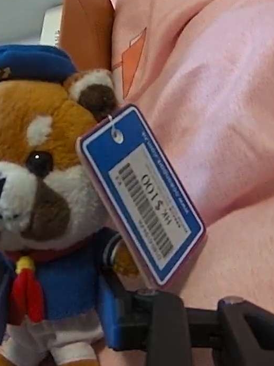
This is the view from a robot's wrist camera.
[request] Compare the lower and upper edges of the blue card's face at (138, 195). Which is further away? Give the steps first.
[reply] Normal (right, down, forward): (0.76, -0.15, -0.63)
Result: upper
